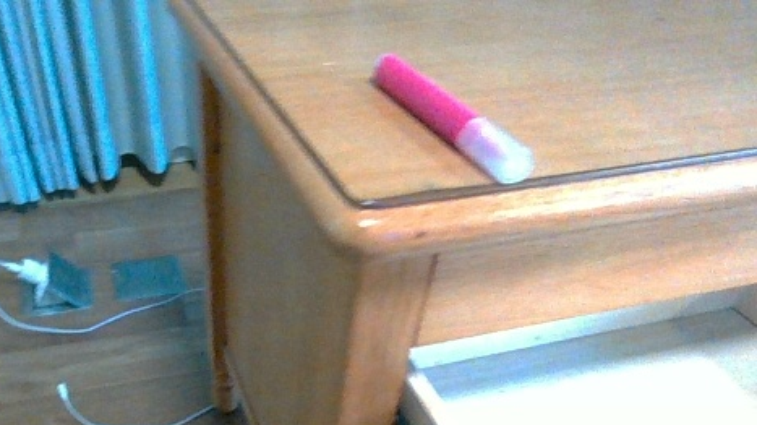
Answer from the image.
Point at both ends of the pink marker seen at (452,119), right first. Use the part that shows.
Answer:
(528,175) and (375,63)
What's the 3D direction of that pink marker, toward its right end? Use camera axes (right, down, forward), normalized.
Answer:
[0.45, 0.48, -0.75]
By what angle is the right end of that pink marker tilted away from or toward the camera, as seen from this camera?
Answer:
toward the camera by 51°
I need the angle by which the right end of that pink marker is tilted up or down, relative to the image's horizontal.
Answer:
down by 36°
